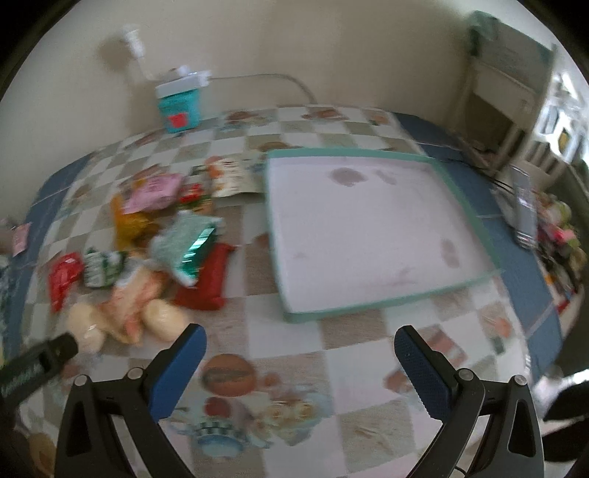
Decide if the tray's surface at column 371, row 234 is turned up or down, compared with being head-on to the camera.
Up.

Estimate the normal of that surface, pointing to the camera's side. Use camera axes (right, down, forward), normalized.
[0.03, -0.58, -0.81]

